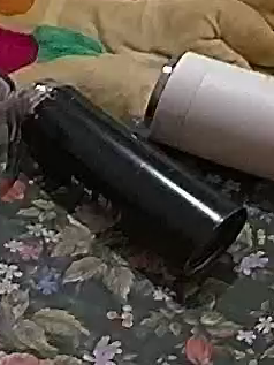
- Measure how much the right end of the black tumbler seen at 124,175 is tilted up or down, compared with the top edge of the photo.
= down by 37 degrees
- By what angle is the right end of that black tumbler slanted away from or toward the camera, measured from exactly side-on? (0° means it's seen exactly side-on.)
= toward the camera by 28 degrees
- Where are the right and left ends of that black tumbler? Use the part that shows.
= 226,249 and 24,96
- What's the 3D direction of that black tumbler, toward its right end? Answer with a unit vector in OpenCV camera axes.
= [0.70, 0.57, -0.44]
